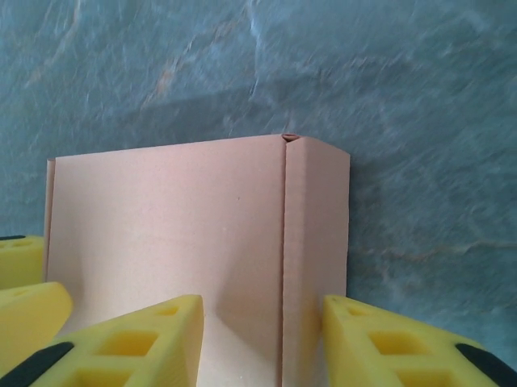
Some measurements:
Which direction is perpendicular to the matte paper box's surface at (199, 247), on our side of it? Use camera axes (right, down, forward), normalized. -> (-0.54, -0.04, -0.84)
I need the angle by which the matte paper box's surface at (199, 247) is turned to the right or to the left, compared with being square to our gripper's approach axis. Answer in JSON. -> {"direction": "left", "degrees": 36}
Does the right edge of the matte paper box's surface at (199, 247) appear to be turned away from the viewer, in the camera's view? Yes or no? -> no
